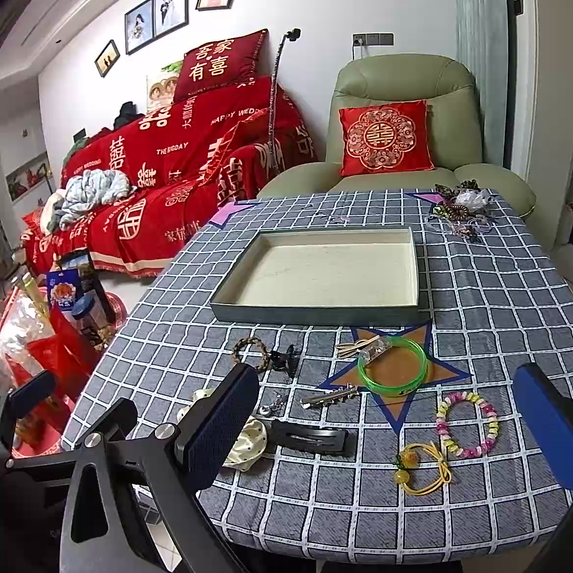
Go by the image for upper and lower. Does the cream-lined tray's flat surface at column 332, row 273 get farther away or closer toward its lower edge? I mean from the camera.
Closer
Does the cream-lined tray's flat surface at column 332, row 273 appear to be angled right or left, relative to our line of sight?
Left
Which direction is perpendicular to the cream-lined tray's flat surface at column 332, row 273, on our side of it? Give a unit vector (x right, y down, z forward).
x=-0.23, y=-0.77, z=-0.59
